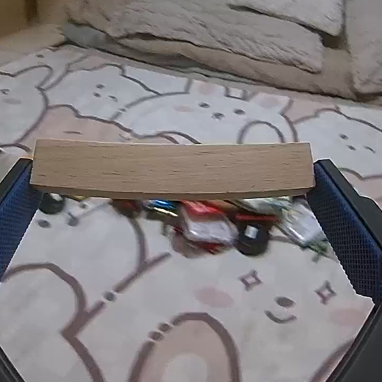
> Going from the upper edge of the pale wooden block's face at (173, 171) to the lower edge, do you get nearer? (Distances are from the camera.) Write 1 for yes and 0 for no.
1
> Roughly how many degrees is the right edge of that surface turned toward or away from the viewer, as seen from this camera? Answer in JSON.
{"direction": "away", "degrees": 3}
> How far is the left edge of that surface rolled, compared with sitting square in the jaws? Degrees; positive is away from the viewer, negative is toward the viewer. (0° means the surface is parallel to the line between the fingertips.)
-3
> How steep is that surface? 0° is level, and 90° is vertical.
38°.
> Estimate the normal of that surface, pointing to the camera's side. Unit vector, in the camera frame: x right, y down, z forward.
(0.10, -0.16, -0.98)
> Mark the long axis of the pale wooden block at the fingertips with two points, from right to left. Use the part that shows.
(313, 170) and (33, 163)
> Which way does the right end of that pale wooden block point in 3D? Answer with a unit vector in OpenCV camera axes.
(0.99, 0.01, 0.10)
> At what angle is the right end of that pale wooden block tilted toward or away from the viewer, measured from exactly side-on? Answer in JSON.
{"direction": "away", "degrees": 3}
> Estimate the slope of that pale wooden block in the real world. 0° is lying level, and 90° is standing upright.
1°.
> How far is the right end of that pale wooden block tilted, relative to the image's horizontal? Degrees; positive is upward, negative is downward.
-1
